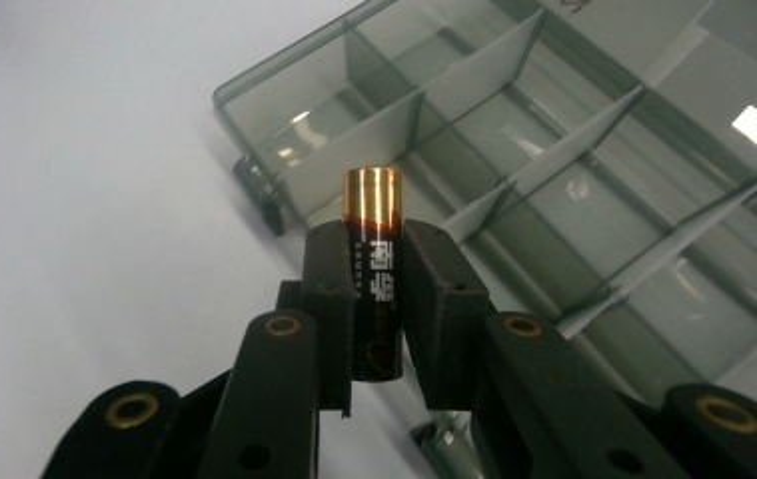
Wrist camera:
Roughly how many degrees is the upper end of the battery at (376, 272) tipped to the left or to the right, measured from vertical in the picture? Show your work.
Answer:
Ends: upper (375, 168); lower (378, 380)
Result: 1 deg left
